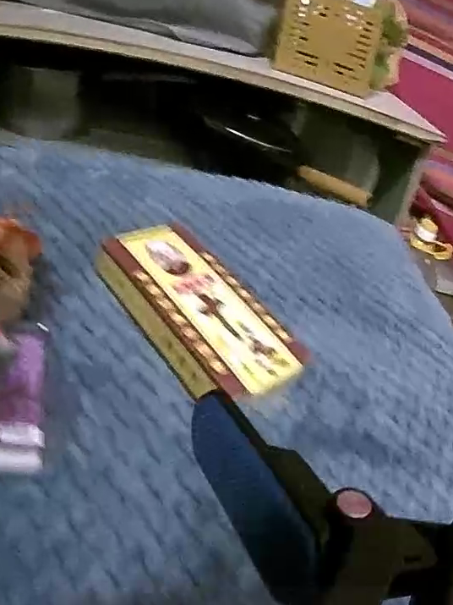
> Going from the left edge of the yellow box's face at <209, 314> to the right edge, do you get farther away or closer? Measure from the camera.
Farther away
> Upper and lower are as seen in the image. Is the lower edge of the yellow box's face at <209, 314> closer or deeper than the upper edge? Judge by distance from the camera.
Closer
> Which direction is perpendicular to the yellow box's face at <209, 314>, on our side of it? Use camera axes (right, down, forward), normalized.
[0.31, -0.72, -0.61]
